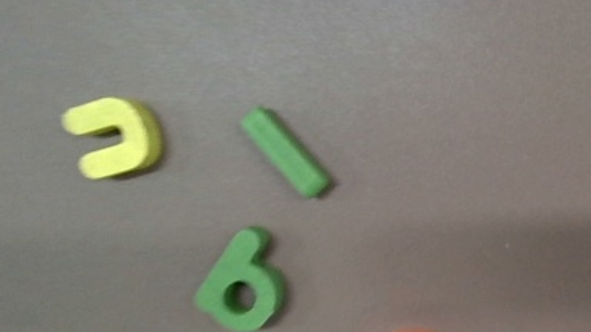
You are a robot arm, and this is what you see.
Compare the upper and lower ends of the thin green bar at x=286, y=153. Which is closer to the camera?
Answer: lower
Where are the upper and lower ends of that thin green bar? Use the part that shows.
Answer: x=249, y=112 and x=321, y=192
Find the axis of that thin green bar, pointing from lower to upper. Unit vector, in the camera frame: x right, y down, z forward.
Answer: x=-0.65, y=-0.74, z=0.18
